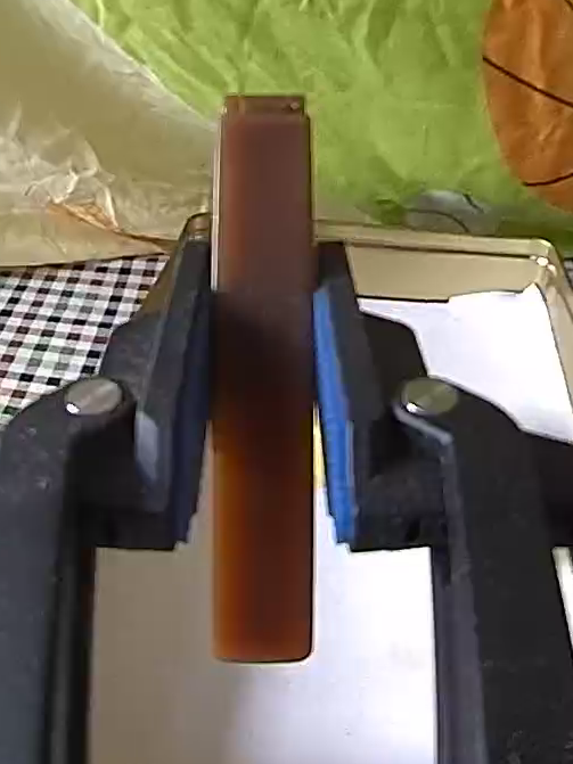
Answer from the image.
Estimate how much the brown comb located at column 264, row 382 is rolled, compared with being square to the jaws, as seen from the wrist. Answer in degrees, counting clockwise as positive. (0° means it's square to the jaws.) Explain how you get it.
Ends: upper column 261, row 97; lower column 268, row 662
Axis, lower to upper (right, down, forward): x=-0.02, y=-1.00, z=0.00
Fingers: x=-0.04, y=-0.64, z=0.77
Result: -1

